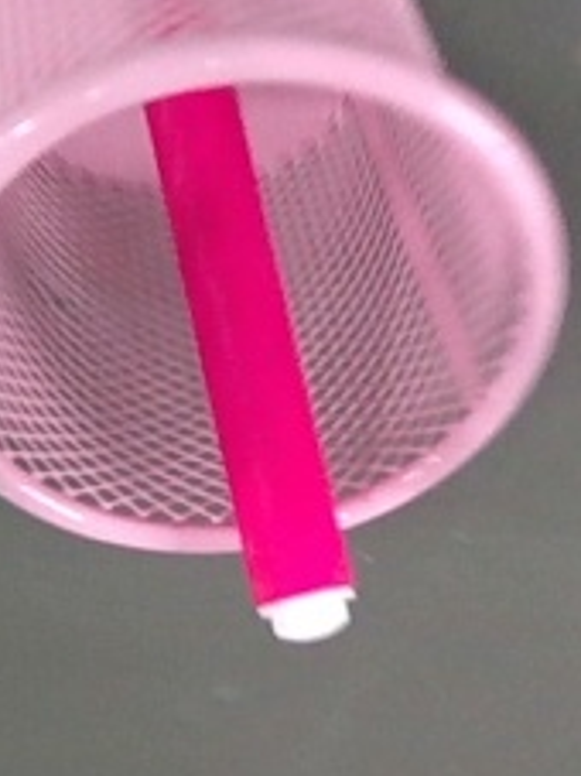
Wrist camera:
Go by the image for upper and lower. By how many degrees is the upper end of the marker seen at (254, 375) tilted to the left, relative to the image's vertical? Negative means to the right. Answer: 12
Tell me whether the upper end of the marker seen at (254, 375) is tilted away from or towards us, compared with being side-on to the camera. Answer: Away from us
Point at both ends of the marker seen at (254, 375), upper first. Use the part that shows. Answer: (193, 92) and (312, 642)
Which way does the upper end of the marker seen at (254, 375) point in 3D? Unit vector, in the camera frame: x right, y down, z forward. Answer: x=-0.20, y=-0.97, z=0.16
